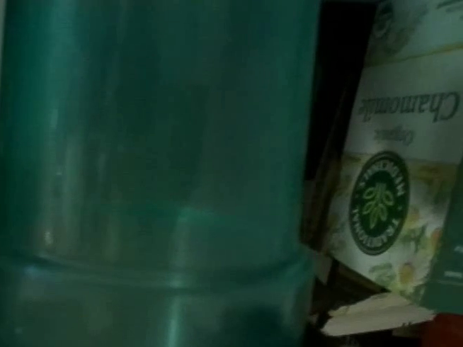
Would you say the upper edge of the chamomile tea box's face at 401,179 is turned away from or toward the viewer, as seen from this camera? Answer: away
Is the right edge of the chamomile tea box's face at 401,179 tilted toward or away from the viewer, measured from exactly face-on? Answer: toward
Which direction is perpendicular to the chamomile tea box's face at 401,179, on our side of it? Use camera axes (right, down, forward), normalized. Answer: [-0.95, -0.11, -0.28]
